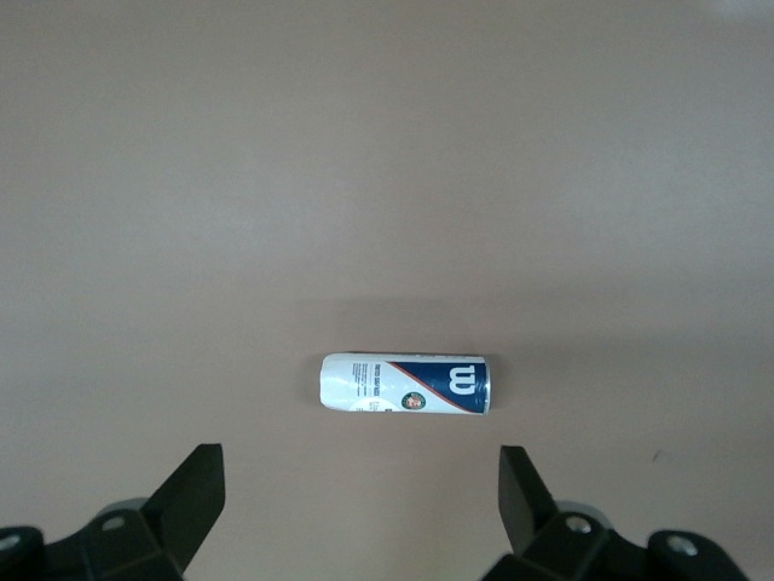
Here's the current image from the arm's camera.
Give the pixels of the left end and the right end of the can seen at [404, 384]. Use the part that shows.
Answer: [320, 381] and [490, 386]
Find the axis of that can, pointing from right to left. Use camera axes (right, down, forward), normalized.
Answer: (-1.00, -0.01, 0.08)
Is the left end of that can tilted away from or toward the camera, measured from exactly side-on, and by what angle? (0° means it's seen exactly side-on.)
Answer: away from the camera by 2°
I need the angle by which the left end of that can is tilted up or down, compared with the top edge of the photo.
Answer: up by 1°
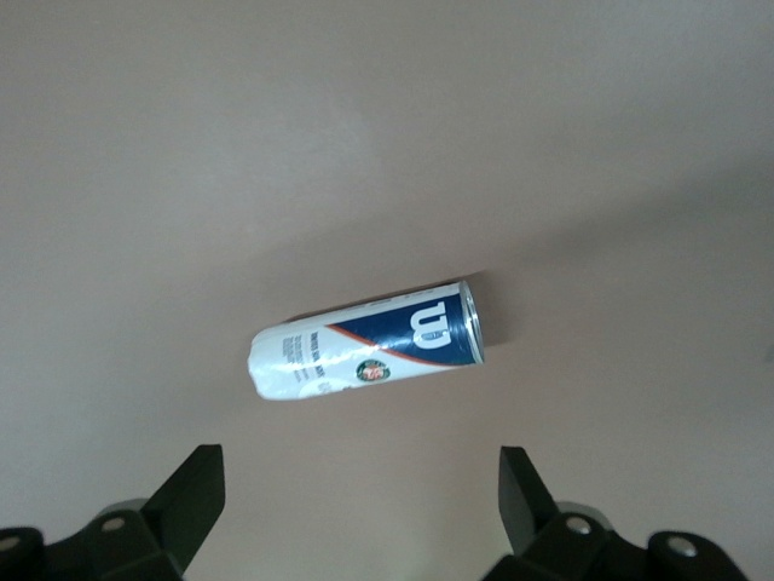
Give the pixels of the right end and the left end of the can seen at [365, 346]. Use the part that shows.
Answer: [478, 319] and [249, 375]
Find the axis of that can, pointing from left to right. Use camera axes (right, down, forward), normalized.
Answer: (0.93, -0.26, -0.26)
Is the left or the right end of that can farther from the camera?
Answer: the left end
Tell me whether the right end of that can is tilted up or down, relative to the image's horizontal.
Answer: up
